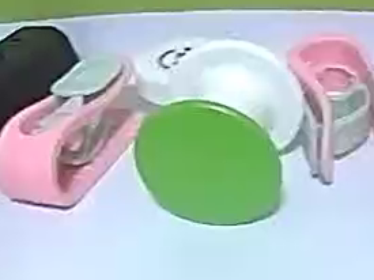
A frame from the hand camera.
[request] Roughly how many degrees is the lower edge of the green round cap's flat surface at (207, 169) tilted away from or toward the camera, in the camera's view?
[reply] Away by 35°.
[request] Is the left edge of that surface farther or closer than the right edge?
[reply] Farther.
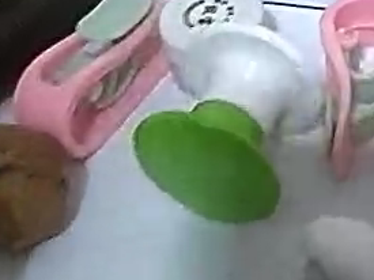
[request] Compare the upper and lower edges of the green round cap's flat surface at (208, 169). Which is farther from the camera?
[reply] Lower.
